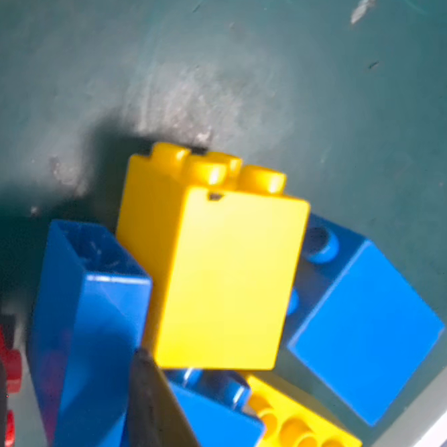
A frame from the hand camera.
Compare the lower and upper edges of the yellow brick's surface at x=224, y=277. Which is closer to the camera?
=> upper
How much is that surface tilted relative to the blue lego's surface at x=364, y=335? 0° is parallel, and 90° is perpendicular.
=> 0 degrees
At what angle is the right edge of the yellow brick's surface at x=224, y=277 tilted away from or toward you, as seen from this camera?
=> away by 34 degrees
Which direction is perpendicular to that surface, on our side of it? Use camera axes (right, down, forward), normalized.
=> x=0.51, y=0.34, z=-0.79
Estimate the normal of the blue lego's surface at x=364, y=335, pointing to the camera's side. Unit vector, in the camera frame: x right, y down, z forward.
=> x=0.51, y=0.34, z=-0.79
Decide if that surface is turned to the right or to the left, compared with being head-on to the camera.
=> right
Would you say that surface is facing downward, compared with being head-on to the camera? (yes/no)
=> yes
